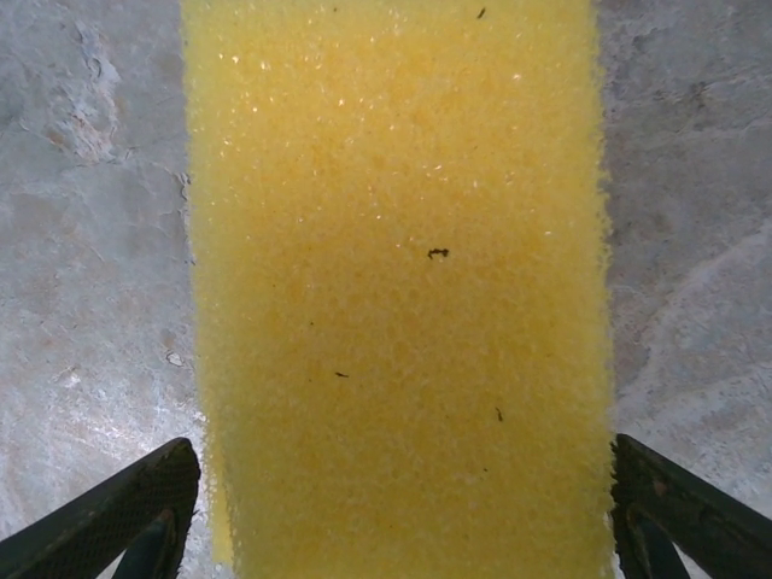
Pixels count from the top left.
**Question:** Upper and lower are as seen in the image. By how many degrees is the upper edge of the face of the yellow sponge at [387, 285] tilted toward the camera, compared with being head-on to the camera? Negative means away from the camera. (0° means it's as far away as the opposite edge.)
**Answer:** 4

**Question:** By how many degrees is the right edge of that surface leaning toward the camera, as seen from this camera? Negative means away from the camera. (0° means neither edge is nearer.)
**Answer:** 2

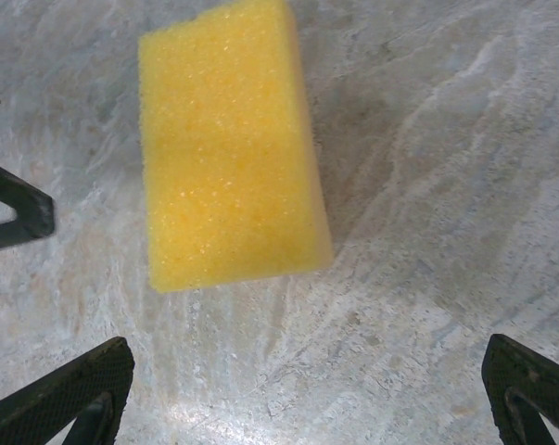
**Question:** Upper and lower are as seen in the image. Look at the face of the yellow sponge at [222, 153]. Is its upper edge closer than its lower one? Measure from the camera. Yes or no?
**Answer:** no

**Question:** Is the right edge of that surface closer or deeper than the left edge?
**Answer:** closer

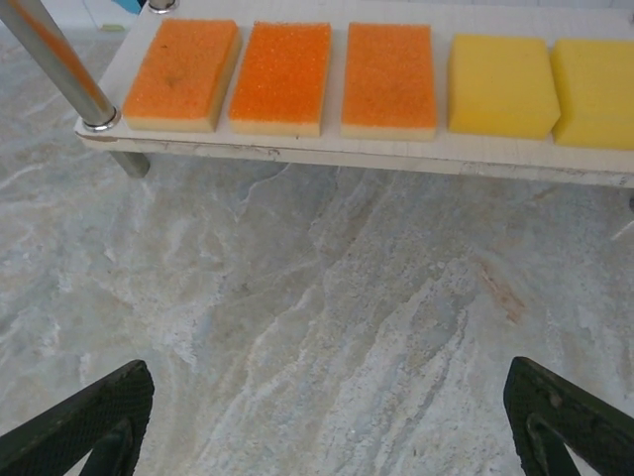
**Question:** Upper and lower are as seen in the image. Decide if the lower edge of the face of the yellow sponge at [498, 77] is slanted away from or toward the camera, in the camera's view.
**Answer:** toward

